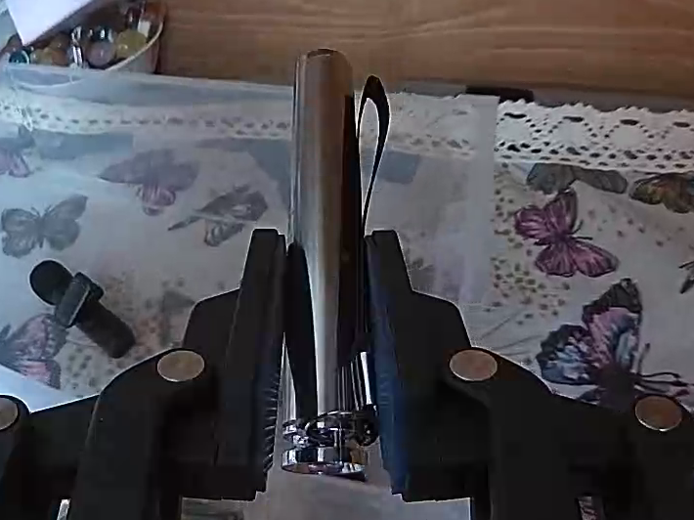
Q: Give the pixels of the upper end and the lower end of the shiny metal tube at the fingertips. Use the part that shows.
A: column 324, row 50 and column 326, row 474
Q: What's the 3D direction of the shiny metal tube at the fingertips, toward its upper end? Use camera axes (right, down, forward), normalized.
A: x=-0.02, y=-0.90, z=0.43
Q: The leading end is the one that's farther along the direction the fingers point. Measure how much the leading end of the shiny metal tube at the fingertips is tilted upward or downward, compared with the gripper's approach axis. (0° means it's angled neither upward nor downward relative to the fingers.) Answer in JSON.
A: {"direction": "up", "degrees": 35}
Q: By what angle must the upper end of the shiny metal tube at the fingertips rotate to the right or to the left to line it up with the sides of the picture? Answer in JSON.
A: {"turn": "none", "degrees": 0}
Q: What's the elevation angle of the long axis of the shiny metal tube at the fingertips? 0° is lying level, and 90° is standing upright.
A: 14°
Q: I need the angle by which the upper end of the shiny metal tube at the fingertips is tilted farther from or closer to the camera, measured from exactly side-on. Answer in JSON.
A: {"direction": "farther", "degrees": 29}
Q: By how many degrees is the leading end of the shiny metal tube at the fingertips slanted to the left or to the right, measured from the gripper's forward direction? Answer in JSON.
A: {"direction": "none", "degrees": 0}
